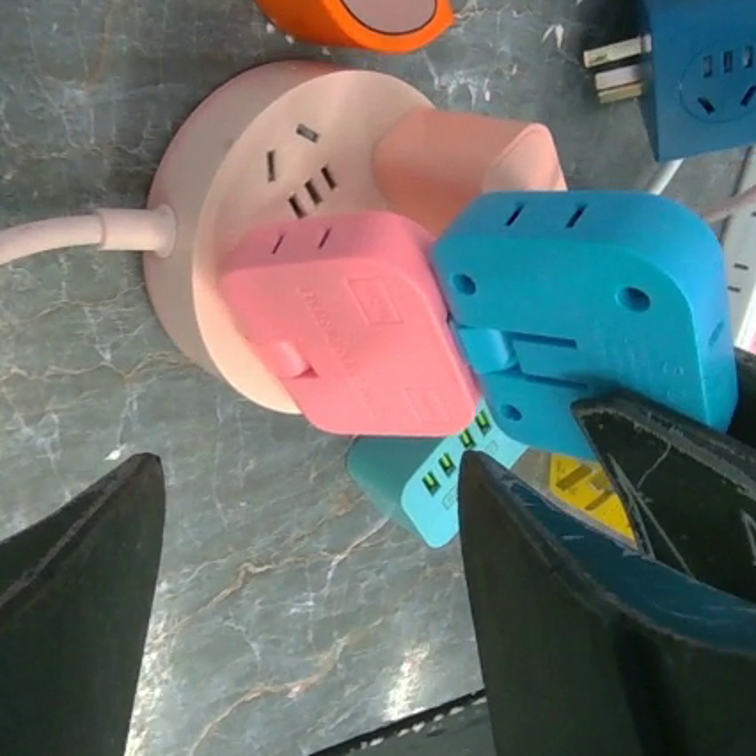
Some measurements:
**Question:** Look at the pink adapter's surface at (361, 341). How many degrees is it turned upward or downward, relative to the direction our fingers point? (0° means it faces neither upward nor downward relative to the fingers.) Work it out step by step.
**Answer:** Normal (right, down, forward): [-0.36, 0.73, -0.59]
Fingers: [-0.06, -0.78, 0.62]
Result: down by 1°

